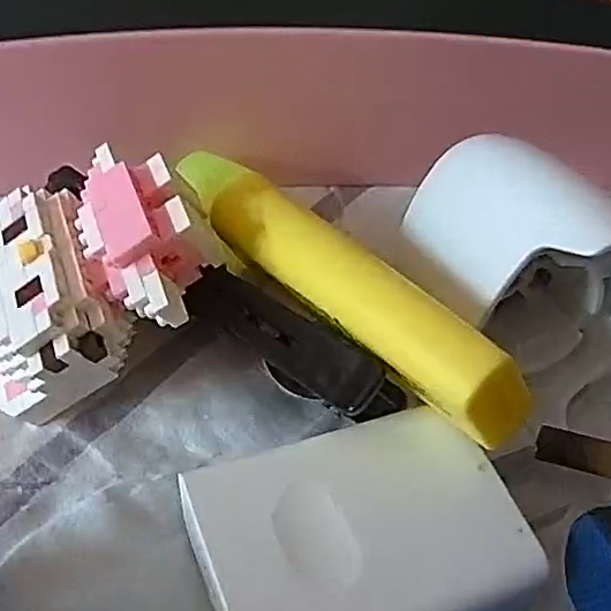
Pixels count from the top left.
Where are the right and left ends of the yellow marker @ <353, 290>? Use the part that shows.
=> <525, 421> and <178, 161>
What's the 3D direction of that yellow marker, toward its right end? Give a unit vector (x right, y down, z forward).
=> x=0.58, y=0.48, z=-0.65
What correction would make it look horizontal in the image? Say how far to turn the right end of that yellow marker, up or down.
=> turn it 37° up
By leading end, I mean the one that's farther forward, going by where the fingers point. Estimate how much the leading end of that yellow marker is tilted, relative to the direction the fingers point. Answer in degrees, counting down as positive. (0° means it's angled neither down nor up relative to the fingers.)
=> -20
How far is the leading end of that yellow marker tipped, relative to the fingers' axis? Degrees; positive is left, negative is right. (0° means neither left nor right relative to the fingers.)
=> 34
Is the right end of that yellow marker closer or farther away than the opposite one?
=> closer
